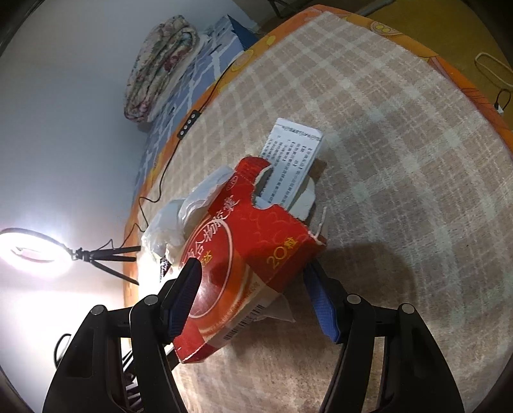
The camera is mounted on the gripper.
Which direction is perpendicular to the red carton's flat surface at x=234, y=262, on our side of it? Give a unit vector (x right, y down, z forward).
(-0.54, -0.33, -0.77)
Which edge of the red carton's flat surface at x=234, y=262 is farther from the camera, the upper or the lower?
upper
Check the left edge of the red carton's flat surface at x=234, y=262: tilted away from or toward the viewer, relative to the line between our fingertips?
away
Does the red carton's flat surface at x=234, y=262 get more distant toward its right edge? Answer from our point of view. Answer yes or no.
no
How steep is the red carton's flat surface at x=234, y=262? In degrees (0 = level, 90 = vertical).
10°
